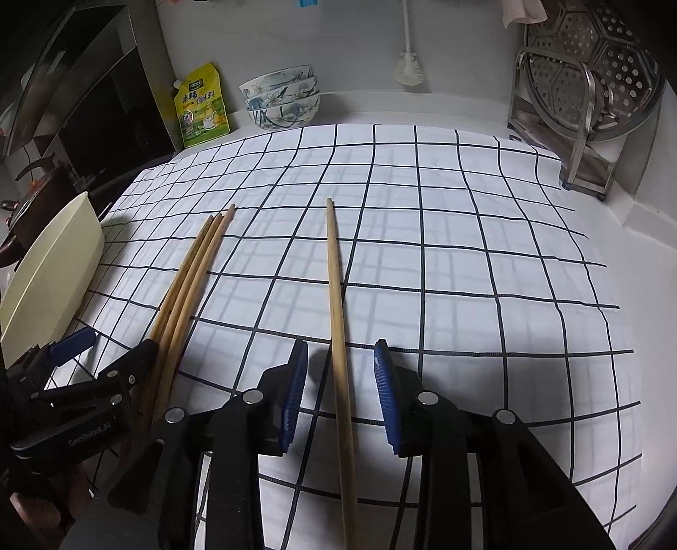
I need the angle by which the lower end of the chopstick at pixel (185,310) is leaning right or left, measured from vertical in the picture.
left by 18 degrees
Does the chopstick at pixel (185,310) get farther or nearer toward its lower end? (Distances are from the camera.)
nearer
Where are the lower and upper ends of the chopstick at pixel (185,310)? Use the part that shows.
(159,422) and (230,202)
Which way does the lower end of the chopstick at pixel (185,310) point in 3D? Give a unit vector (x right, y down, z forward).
[0.01, 0.77, -0.64]
